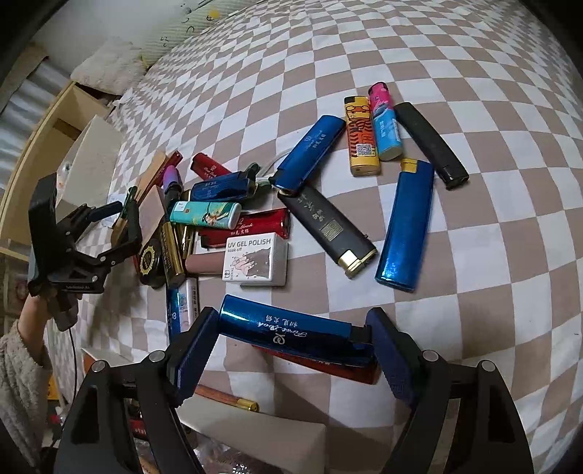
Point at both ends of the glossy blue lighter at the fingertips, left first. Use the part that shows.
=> <219, 312> and <375, 349>
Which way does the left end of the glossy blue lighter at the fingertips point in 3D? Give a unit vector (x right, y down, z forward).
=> (-0.96, -0.19, 0.19)
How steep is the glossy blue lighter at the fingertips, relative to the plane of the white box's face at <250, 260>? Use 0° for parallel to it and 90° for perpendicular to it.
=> 16°.
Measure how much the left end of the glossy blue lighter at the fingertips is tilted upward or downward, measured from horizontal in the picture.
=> 14° up.
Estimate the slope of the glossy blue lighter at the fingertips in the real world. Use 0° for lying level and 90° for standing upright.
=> 16°.
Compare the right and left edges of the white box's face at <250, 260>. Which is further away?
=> Left.
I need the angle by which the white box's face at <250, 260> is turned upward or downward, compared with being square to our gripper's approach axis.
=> 30° up.
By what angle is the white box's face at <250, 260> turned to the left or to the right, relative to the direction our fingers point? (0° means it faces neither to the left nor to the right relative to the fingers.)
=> 26° left.
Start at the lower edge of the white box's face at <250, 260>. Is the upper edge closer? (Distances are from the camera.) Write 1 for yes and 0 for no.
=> 0
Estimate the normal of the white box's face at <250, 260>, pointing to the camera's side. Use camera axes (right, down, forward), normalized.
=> (-0.39, -0.30, -0.87)
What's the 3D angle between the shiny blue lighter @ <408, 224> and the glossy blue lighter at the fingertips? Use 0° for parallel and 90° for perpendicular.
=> 84°.
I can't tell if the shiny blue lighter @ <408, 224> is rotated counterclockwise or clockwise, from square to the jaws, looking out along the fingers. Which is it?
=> CW.
